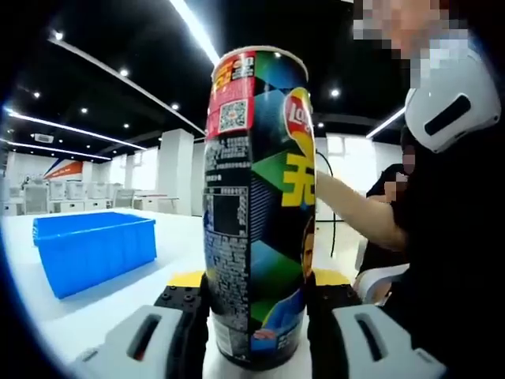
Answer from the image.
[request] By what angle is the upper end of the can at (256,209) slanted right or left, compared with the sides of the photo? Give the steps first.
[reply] Ends: upper (263,46); lower (250,369)
Result: 2 degrees right
